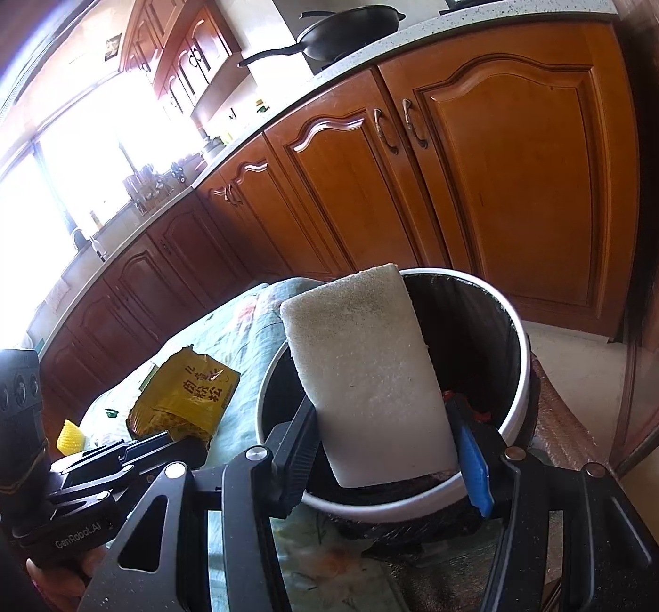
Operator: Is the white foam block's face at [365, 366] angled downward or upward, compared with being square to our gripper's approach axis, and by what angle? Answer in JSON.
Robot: {"direction": "up", "degrees": 21}
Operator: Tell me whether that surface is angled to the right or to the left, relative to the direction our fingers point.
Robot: Left.
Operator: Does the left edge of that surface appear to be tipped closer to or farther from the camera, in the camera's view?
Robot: Farther.
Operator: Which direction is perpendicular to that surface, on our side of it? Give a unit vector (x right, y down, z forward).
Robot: x=-0.33, y=-0.16, z=-0.93
